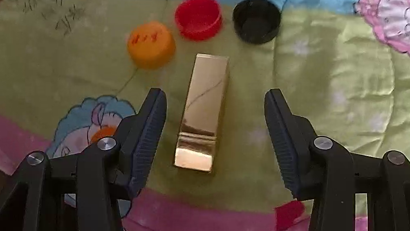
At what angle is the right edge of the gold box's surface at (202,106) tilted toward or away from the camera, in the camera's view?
Toward by 8°.
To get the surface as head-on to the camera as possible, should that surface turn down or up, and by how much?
Turn it down by 21°.
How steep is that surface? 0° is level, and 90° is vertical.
1°.
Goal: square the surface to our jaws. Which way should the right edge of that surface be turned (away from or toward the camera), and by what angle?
Turn it away from the camera by 4°.
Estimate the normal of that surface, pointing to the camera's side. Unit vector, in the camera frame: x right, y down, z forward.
(-0.12, -0.32, -0.94)
